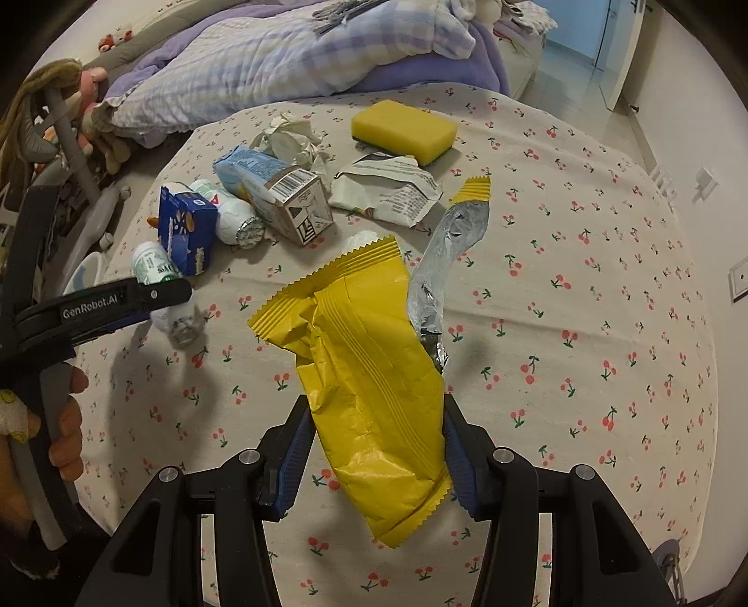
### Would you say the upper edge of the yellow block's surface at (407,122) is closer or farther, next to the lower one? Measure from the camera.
farther

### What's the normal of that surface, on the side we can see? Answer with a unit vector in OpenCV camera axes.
x=-0.04, y=-0.34, z=-0.94

